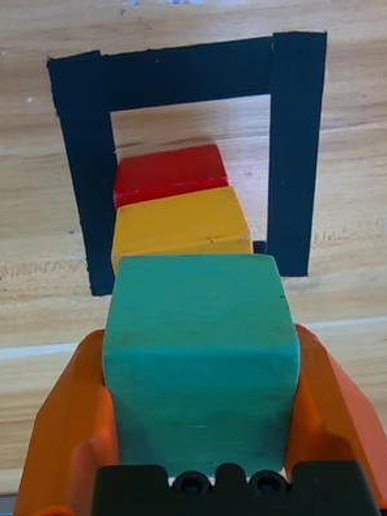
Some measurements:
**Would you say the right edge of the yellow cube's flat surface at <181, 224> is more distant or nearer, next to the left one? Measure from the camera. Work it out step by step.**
Normal (right, down, forward): x=-0.14, y=-0.84, z=-0.53
Result: nearer

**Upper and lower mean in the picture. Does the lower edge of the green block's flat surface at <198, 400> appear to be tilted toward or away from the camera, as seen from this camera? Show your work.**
Normal (right, down, forward): x=0.03, y=0.44, z=-0.90
Result: away

